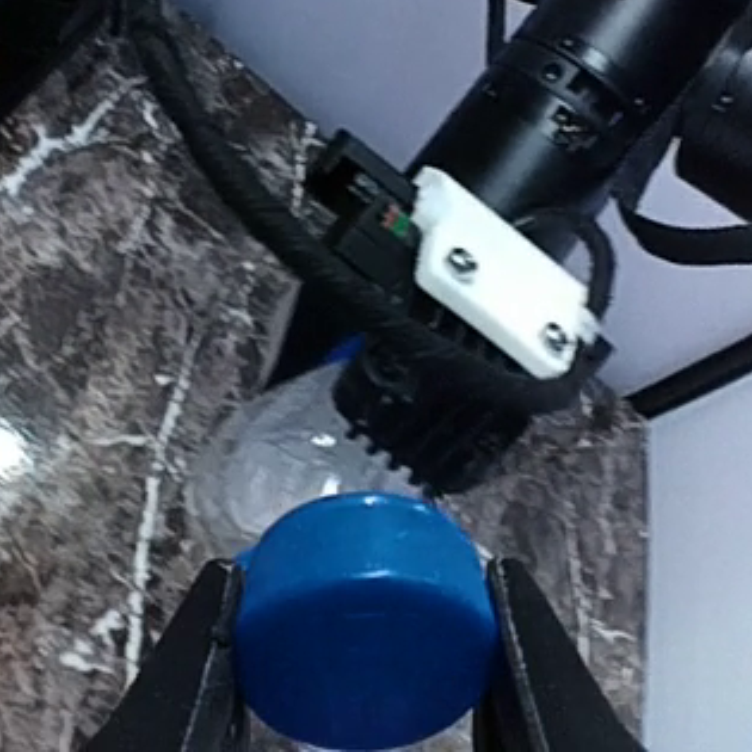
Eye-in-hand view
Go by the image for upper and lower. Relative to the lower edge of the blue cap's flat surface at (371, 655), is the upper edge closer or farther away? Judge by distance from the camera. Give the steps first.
Normal (right, down, forward): x=0.02, y=0.30, z=-0.95
Result: Closer
